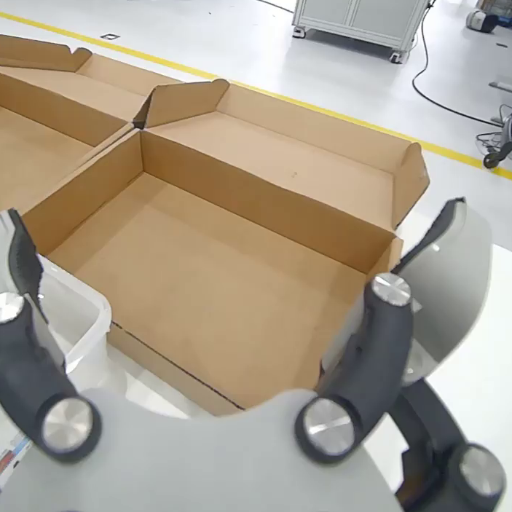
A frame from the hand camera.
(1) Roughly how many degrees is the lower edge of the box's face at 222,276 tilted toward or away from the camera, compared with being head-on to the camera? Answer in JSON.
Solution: {"direction": "toward", "degrees": 32}
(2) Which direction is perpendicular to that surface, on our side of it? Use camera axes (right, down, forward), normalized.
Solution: x=0.14, y=-0.57, z=-0.81
